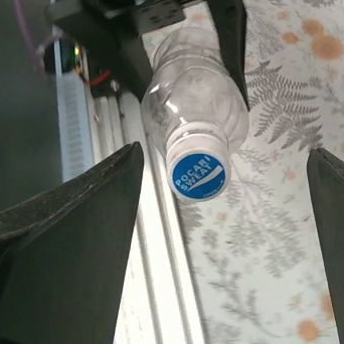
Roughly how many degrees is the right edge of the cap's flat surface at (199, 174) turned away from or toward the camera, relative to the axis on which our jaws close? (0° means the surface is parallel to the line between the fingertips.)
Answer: 8 degrees away
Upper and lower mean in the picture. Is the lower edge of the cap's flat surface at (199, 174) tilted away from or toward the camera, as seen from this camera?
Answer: away
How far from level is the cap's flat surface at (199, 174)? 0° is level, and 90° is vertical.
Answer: 52 degrees
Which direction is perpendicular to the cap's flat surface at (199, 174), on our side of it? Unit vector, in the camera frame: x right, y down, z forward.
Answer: [0.00, 0.51, -0.86]
